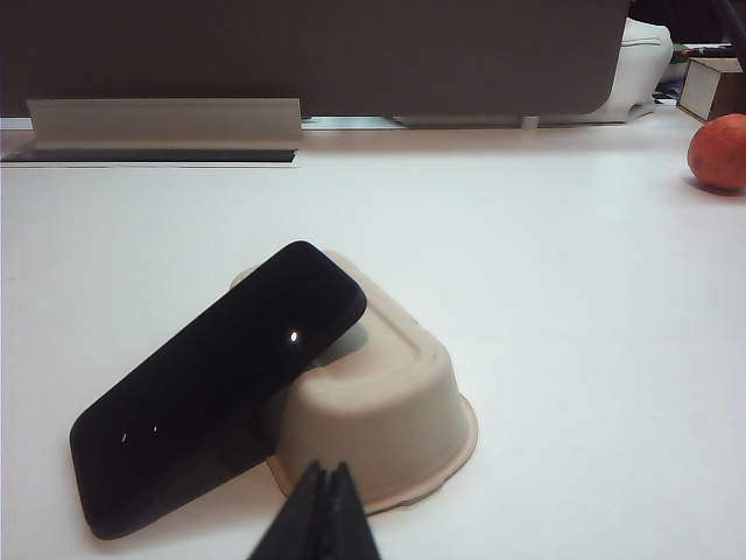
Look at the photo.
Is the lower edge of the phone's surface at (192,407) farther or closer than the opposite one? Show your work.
Normal (right, down, forward): x=-0.28, y=-0.63, z=-0.72
Result: closer
